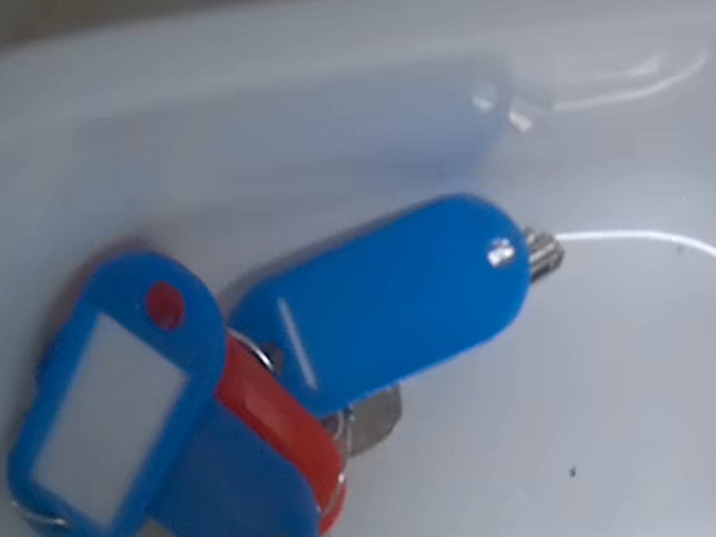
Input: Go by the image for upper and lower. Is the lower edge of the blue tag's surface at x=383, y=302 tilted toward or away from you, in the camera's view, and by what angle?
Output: toward by 1°
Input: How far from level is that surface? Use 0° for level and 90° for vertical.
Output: 2°
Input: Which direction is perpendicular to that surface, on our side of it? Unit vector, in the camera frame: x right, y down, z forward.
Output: [-0.01, -0.05, -1.00]
